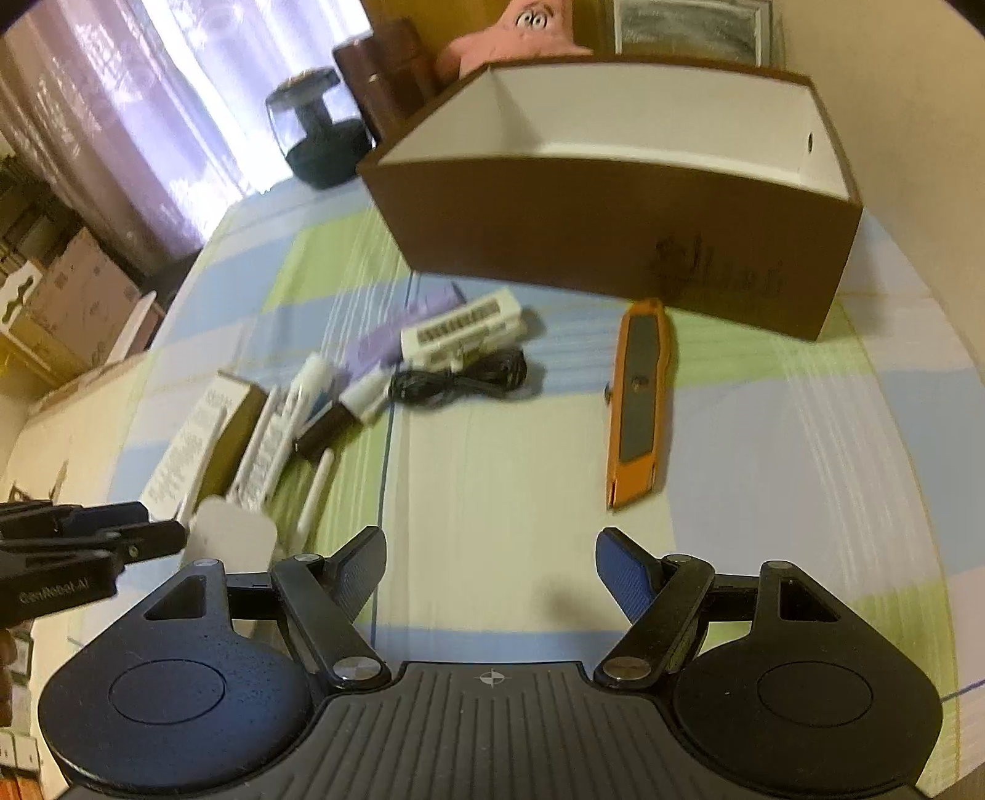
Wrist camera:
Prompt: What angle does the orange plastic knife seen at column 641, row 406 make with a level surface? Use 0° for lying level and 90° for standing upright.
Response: 2 degrees

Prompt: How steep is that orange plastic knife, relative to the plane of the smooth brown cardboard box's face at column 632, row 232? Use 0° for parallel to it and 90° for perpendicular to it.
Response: 79 degrees

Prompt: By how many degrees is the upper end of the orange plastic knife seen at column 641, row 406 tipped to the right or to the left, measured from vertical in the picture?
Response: Right by 4 degrees

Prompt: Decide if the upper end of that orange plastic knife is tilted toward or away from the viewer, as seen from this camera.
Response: Away

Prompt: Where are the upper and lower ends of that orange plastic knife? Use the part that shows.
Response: column 646, row 299 and column 630, row 512

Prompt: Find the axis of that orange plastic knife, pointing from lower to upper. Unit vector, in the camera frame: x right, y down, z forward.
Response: x=0.21, y=-0.86, z=0.46

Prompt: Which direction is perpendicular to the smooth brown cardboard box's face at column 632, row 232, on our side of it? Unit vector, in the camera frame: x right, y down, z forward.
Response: x=-0.40, y=0.82, z=-0.40

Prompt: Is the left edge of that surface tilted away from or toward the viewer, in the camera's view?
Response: Away

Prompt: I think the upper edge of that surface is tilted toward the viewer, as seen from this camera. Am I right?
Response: Yes

